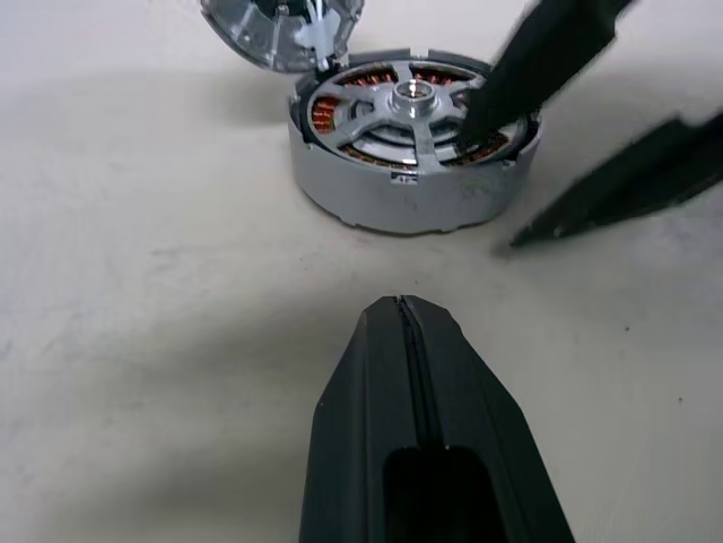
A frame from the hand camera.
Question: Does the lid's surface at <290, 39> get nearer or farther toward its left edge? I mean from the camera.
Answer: nearer

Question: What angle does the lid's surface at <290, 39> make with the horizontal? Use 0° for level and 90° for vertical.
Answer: 71 deg

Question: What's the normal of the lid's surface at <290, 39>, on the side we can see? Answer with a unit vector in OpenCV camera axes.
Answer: (0.48, 0.40, -0.78)

